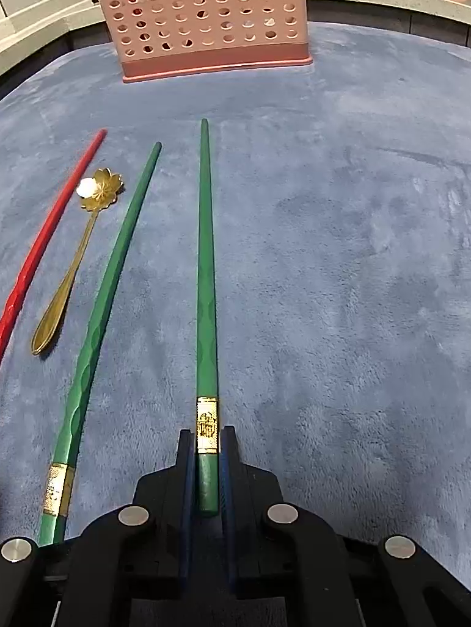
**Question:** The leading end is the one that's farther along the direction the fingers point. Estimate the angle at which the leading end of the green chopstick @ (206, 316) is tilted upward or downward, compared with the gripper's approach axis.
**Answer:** upward by 46 degrees

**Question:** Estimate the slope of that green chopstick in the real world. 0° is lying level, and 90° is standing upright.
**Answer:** 1 degree

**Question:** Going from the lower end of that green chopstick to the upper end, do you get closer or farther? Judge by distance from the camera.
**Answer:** farther

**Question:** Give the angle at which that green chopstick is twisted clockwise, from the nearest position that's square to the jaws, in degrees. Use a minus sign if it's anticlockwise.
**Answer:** -1

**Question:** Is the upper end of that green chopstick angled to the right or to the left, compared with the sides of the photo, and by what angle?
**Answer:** 0 degrees

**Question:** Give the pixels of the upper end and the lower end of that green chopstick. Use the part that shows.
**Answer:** (205, 118) and (208, 514)

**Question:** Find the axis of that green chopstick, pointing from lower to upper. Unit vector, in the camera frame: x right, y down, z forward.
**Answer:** [-0.05, -0.82, 0.57]

